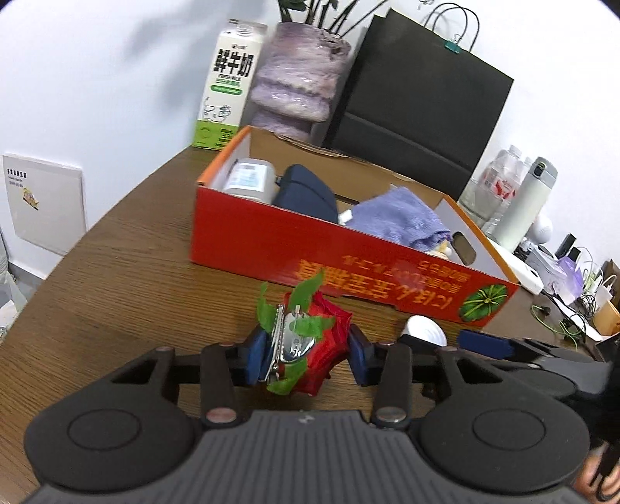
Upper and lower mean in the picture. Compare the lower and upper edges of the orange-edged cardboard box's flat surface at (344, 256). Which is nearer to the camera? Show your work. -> Normal (right, down, forward): x=0.00, y=0.62, z=-0.78
Result: upper
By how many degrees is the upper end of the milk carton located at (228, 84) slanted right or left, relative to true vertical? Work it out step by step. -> Ends: upper (249, 21); lower (212, 148)
Axis, lower to upper (right, down, forward): x=0.32, y=-0.79, z=-0.52
Up: x=0.32, y=-0.78, z=-0.54
Result: right by 1 degree
